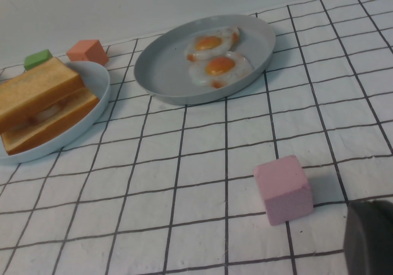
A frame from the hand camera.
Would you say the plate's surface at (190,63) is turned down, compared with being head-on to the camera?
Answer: No.
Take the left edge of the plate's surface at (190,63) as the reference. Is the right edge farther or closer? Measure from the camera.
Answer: Closer.
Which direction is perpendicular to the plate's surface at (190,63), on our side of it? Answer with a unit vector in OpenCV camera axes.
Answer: (-0.34, -0.66, -0.67)
